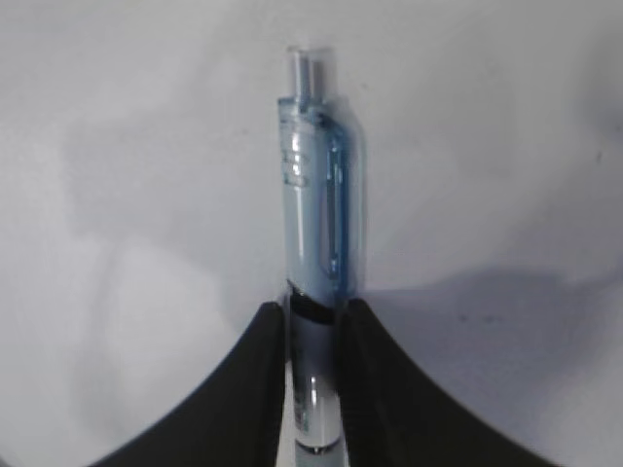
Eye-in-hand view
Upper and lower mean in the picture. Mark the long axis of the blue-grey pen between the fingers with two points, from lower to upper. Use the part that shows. (320, 453) and (306, 48)
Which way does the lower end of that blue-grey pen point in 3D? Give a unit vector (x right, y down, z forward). [0.03, 0.99, 0.11]
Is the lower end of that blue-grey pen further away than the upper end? Yes.
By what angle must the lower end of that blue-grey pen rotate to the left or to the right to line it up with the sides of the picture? Turn it 2 degrees to the left.
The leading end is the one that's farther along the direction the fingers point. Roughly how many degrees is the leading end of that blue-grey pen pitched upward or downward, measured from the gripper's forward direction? 70 degrees upward.
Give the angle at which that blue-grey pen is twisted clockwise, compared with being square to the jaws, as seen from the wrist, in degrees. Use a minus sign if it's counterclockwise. -2
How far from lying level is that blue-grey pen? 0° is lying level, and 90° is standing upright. 6 degrees.
